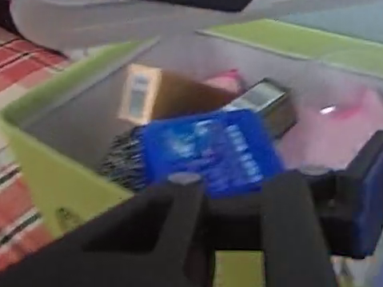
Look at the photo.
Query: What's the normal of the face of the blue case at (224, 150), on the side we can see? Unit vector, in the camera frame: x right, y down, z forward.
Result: (0.02, -0.69, -0.72)
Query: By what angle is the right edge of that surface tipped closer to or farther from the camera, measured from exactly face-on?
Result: 4° farther.
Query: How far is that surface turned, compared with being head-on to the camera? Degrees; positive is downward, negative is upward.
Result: -43
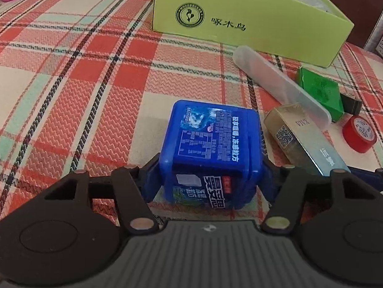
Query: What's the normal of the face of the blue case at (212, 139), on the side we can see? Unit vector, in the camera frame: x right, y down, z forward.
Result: (0.05, -0.57, -0.82)
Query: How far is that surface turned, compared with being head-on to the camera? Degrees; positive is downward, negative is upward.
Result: -36
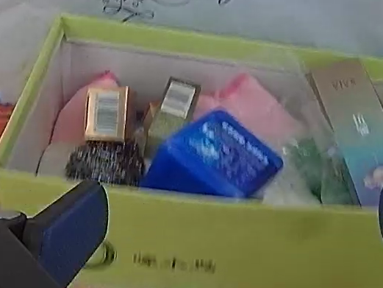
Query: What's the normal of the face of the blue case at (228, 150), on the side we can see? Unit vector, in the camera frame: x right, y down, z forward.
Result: (0.38, -0.65, -0.66)
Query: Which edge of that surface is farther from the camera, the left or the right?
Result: Right.
